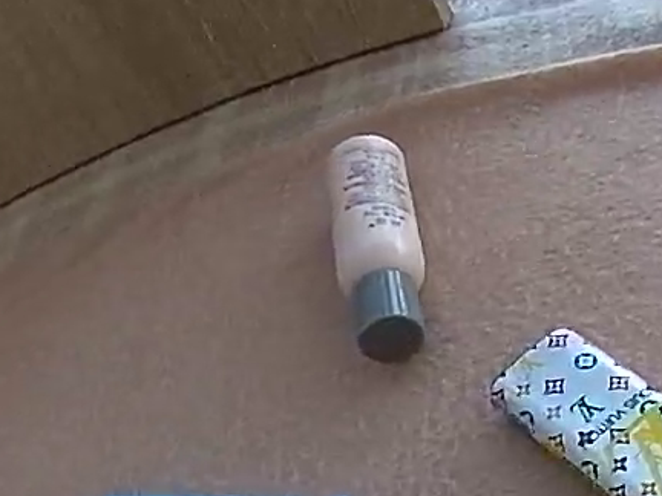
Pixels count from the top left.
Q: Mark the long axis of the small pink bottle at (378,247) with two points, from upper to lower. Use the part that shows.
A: (361,135) and (394,361)
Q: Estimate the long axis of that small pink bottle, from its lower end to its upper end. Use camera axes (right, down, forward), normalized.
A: [-0.08, -0.70, 0.71]
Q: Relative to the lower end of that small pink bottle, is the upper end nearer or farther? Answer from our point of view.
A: farther
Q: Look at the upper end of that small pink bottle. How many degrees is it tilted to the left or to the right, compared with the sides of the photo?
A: left by 8°
